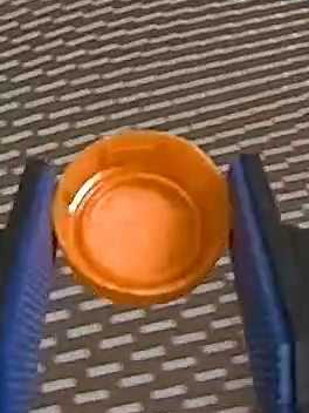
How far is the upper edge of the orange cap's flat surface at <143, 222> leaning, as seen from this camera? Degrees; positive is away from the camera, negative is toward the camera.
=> 5
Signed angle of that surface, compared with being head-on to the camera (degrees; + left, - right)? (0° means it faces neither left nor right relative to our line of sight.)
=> 1
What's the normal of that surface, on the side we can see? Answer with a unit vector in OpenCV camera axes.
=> [0.00, -0.11, -0.99]
